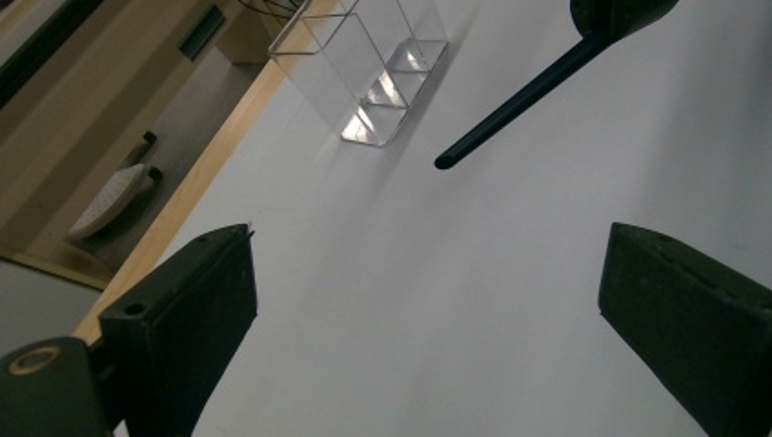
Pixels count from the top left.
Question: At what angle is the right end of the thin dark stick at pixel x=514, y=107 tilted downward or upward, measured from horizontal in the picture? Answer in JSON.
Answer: {"direction": "up", "degrees": 38}

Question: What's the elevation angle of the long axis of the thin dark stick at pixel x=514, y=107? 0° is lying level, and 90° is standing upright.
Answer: 4°.

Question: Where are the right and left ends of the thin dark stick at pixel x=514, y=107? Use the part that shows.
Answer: x=607, y=33 and x=437, y=168

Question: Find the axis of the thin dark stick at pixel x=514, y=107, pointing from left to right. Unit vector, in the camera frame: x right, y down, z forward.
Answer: (0.78, -0.62, 0.03)

